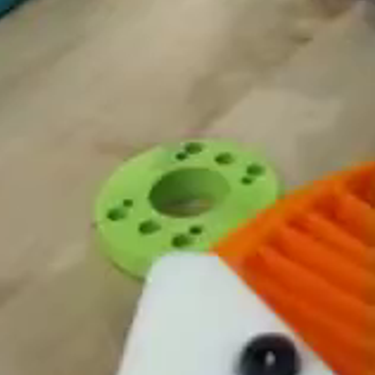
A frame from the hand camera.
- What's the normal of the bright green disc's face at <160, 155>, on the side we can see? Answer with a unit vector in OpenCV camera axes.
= [-0.15, -0.77, -0.62]
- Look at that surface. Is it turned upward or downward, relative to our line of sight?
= upward
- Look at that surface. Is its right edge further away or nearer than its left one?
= nearer
